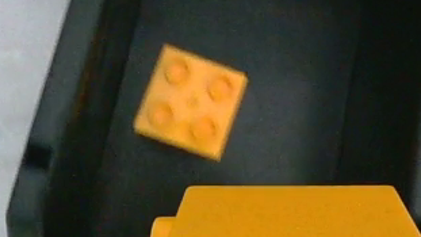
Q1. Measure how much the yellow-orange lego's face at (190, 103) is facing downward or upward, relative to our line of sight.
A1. 5 degrees up.

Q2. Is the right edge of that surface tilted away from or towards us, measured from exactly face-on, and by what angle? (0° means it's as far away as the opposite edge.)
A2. 1 degree away.

